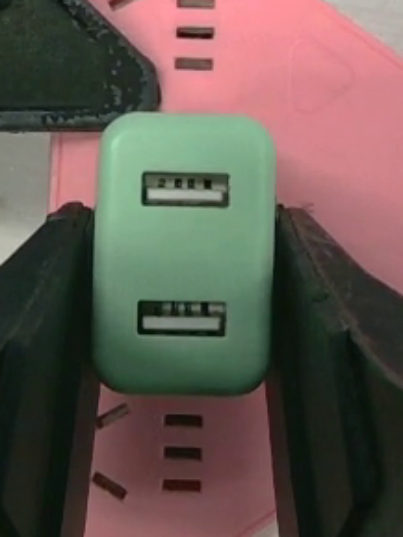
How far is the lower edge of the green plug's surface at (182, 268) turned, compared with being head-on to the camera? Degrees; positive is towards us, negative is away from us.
-8
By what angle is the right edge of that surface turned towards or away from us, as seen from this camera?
Towards us by 1°
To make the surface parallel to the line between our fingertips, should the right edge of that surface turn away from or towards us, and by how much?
Turn it away from us by 1°
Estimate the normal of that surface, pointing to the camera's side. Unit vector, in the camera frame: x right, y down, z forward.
x=0.00, y=0.15, z=-0.99
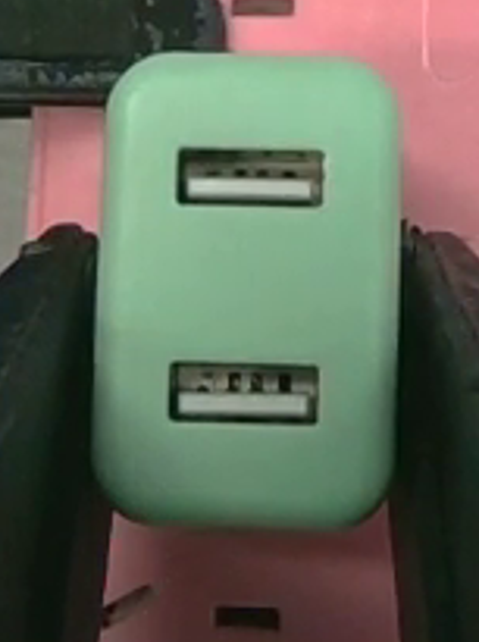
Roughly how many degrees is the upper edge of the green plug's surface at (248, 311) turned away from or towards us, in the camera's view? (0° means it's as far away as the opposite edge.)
Towards us by 1°
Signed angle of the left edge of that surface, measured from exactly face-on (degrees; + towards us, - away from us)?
-3
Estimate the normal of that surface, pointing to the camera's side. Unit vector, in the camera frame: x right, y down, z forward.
x=-0.05, y=0.03, z=-1.00
